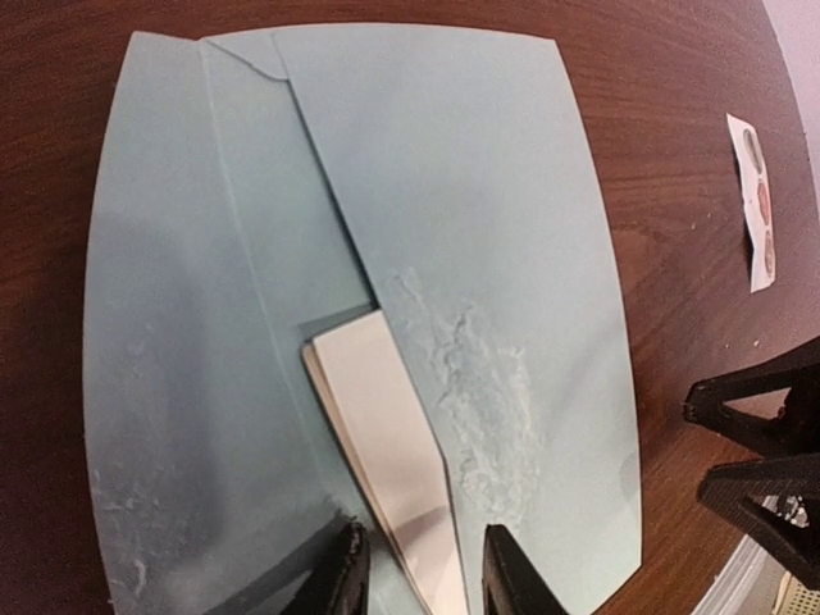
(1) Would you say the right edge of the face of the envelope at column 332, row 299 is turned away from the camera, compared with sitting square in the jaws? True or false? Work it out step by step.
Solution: Normal (right, down, forward): [0.47, 0.02, -0.88]
Line between the fingertips: [1.00, 0.00, -0.04]
Result: True.
